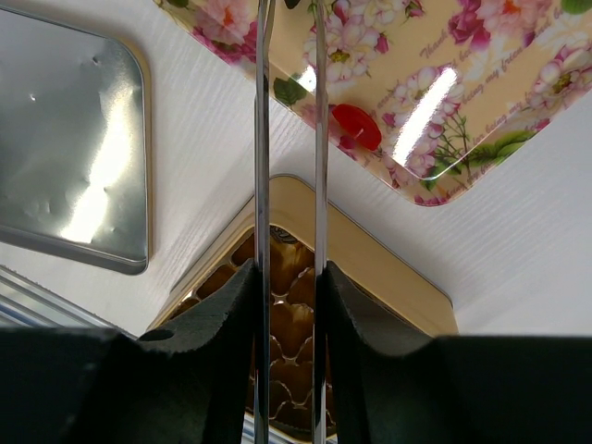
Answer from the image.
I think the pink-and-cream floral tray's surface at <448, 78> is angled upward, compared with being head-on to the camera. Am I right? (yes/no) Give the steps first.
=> Normal (right, down, forward): x=-0.15, y=0.55, z=-0.82
Result: no
